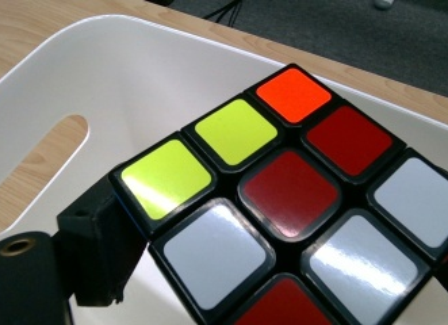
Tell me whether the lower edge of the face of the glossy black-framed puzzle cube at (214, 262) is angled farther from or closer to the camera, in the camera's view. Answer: closer
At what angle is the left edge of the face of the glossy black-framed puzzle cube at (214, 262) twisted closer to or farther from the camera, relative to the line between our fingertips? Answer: farther by 1 degree
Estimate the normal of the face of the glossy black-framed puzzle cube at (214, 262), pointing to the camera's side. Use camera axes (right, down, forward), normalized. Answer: x=-0.08, y=-0.49, z=-0.87
